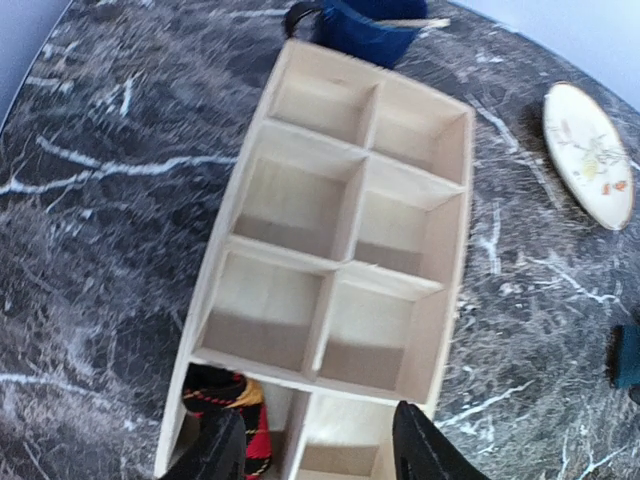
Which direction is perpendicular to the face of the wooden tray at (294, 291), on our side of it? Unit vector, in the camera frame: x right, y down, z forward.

(0.20, -0.20, -0.96)

